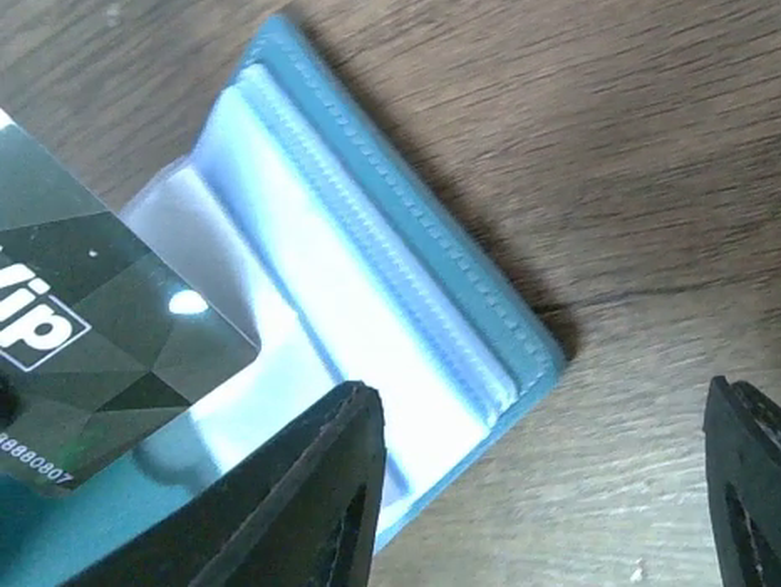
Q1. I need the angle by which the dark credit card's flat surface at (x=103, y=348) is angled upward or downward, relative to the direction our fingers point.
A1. 5° upward

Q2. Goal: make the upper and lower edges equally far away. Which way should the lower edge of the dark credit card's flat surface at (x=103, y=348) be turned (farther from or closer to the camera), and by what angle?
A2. turn it 31° closer to the camera

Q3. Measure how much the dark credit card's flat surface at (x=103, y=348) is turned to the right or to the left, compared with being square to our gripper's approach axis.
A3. 25° to the right

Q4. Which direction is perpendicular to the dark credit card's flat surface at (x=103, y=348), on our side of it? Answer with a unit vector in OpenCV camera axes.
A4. [0.22, 0.46, -0.86]

